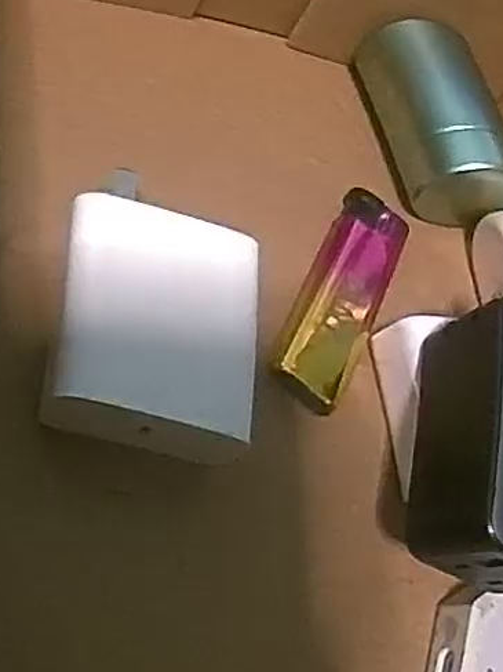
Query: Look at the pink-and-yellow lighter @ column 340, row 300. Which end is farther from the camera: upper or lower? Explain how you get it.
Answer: Ends: upper column 378, row 197; lower column 298, row 403
Axis, lower to upper (right, down, forward): [0.38, -0.78, 0.49]
Result: Upper
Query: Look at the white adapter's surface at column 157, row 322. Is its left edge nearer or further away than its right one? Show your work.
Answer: Normal (right, down, forward): [0.41, -0.36, -0.84]
Result: Nearer
